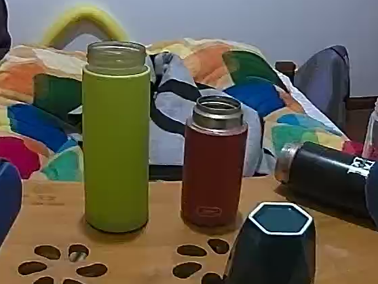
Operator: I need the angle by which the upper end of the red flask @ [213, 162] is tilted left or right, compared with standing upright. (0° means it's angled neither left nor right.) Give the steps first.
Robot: Ends: upper [220, 93]; lower [206, 230]
Axis, lower to upper (right, down, forward): x=0.08, y=-0.93, z=-0.36
Up: x=0.06, y=-0.91, z=-0.42
Result: Right by 1°.
